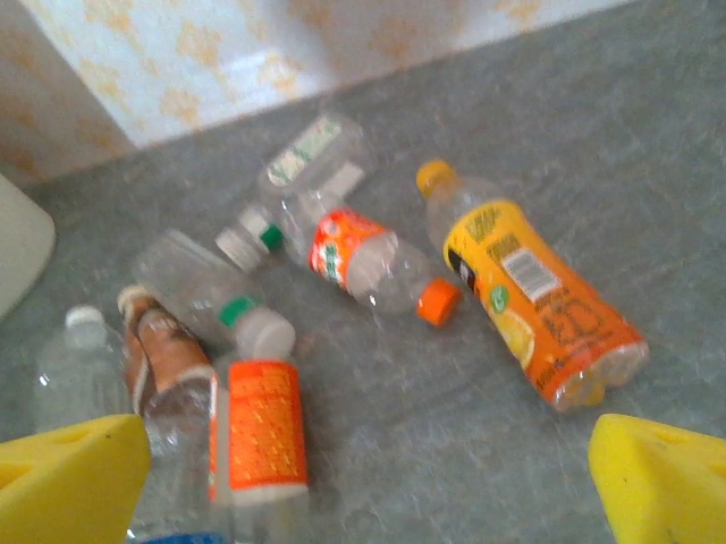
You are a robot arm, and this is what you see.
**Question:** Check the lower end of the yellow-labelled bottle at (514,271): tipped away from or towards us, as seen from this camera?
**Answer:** towards us

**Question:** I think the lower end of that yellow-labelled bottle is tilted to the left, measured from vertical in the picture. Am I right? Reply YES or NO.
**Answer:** NO

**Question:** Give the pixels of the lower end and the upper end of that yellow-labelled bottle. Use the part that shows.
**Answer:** (611,394) and (426,163)

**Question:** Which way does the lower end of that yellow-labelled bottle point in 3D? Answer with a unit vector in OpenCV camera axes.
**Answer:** (0.33, 0.69, -0.64)

